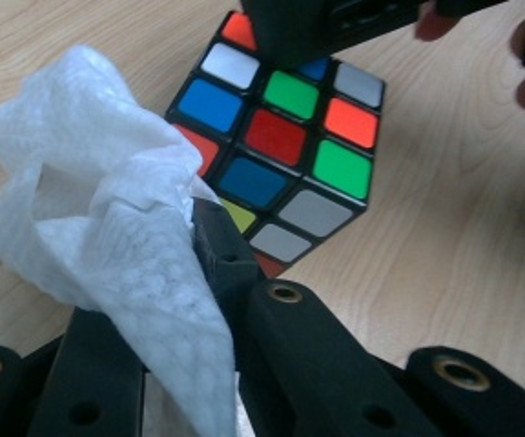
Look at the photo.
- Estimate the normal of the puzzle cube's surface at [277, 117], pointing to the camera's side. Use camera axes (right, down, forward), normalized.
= [0.45, -0.45, -0.77]
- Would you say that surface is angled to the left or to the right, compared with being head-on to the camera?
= right
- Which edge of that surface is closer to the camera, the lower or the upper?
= lower
